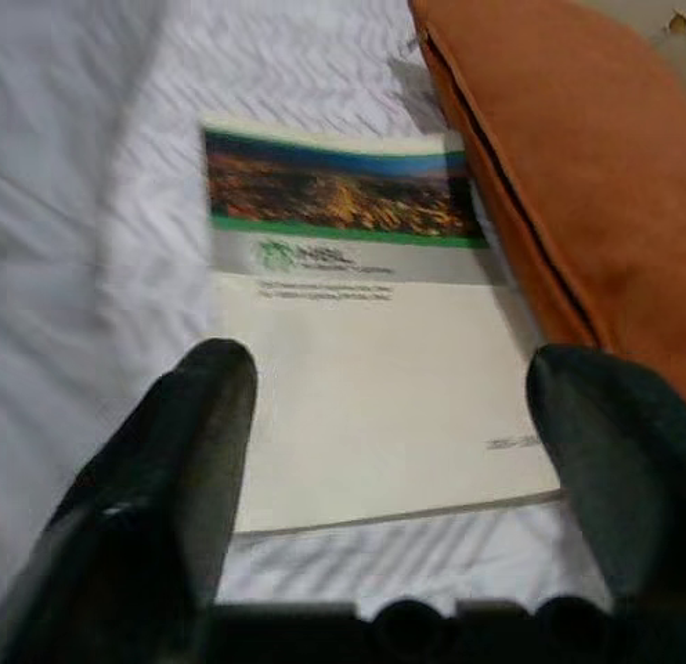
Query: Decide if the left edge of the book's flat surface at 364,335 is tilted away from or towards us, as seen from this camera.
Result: Towards us
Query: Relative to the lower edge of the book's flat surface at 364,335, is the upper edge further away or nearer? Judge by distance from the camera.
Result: Further away
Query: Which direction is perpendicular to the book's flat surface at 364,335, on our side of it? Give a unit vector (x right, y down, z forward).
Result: [0.30, -0.54, -0.78]
